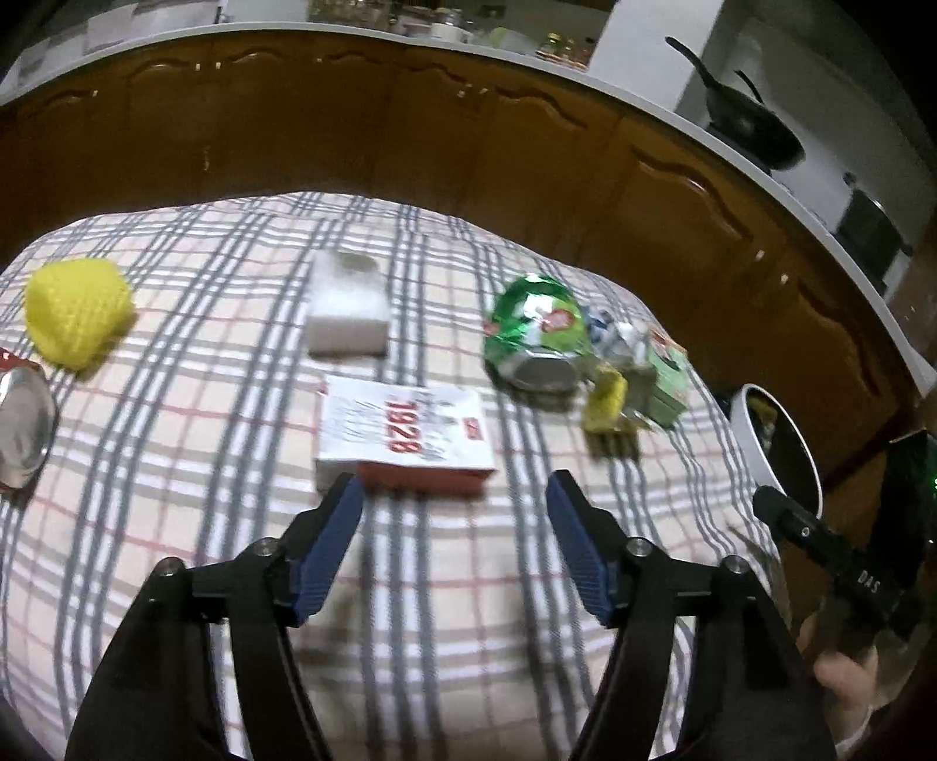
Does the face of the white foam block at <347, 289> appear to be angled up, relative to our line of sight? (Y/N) Y
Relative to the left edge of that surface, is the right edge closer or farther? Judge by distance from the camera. farther
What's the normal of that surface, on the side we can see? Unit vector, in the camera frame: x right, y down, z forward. [0.37, -0.64, -0.67]
